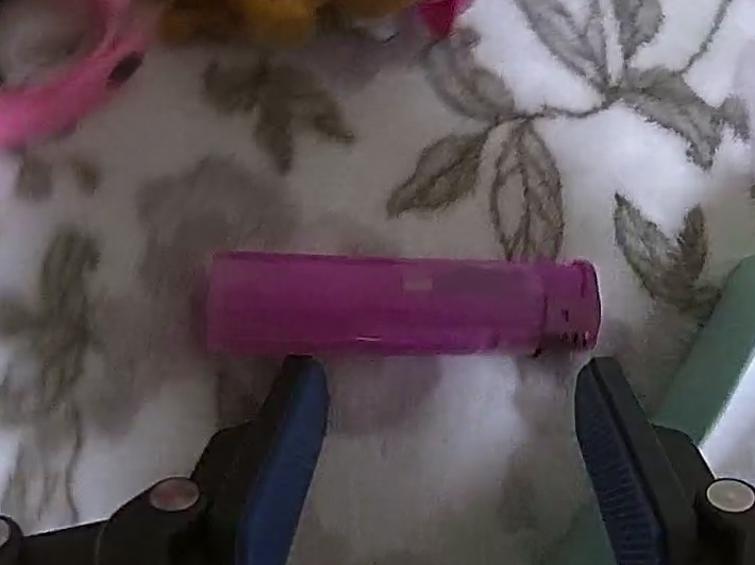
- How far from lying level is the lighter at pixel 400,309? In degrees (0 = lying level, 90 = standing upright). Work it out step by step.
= Ends: right 601,310; left 199,301
Axis, left to right (right, down, forward): (0.99, 0.03, 0.12)
Up: (0.18, -0.19, -0.97)
Result: 3 degrees.
